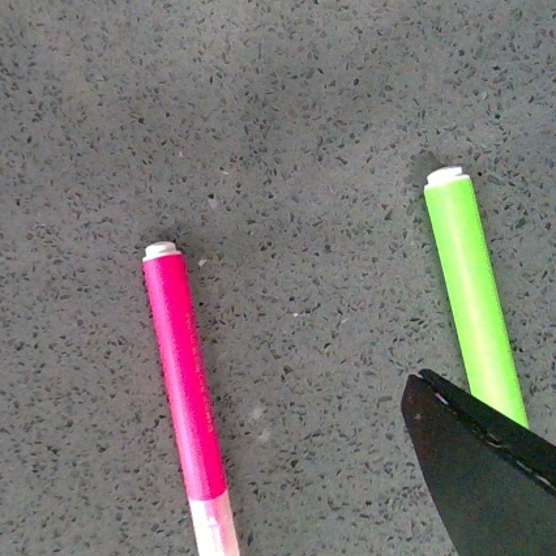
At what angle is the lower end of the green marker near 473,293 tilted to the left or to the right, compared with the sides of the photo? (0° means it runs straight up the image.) 13 deg right.
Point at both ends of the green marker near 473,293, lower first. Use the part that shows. 503,428 and 444,168
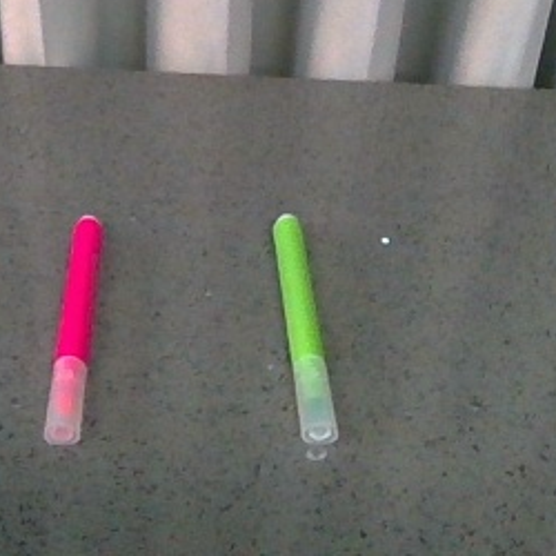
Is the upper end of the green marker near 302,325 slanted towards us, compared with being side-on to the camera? No.
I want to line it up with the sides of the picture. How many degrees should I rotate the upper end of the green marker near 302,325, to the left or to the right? Turn it 9 deg right.
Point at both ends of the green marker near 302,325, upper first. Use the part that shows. 285,214 and 320,445
